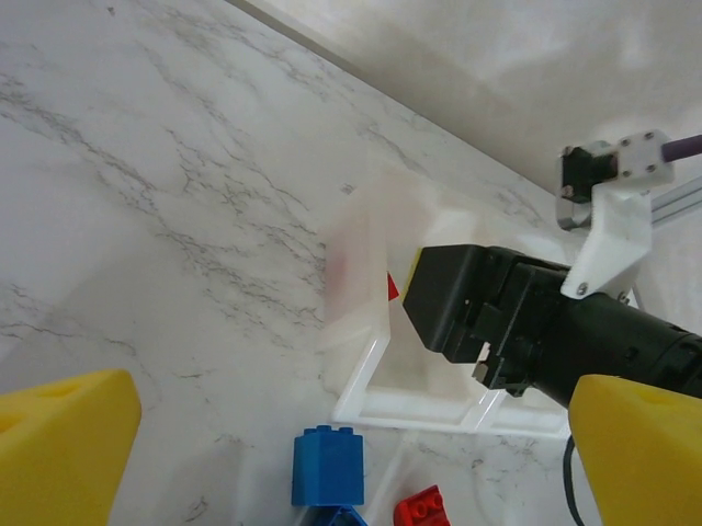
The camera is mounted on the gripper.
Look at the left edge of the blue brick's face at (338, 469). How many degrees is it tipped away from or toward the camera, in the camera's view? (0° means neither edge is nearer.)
Toward by 32°.

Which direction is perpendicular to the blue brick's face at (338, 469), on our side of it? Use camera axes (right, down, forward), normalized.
[0.55, -0.41, -0.73]

